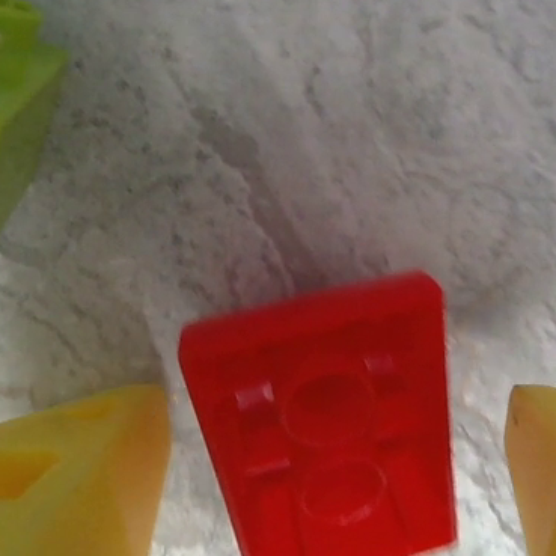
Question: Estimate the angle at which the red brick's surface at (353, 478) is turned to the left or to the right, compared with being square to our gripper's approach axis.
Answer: to the right by 12 deg

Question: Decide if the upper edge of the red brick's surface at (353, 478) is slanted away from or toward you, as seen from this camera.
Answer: toward me

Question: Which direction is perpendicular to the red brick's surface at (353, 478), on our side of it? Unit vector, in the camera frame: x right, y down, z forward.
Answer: x=0.13, y=0.49, z=-0.86

